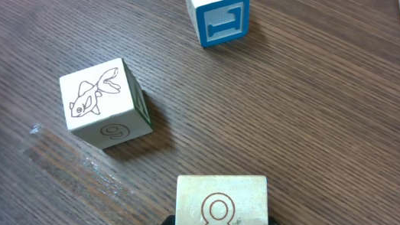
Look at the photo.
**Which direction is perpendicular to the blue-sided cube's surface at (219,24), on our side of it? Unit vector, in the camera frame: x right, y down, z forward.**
(0.27, 0.85, -0.45)

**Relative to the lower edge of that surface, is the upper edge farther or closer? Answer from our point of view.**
closer

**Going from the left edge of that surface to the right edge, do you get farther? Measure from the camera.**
yes

